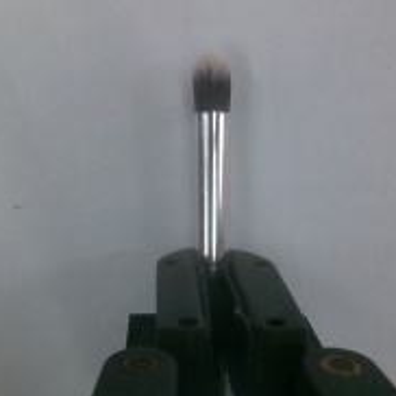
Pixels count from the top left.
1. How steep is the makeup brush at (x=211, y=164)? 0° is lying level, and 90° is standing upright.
3°
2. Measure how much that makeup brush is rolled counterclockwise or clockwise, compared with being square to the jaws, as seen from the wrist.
1° CCW
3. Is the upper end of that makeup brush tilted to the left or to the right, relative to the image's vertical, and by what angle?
0°
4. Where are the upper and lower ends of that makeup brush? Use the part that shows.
(x=211, y=53) and (x=211, y=266)
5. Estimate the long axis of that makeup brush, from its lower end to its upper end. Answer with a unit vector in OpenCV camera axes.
x=-0.01, y=-1.00, z=-0.06
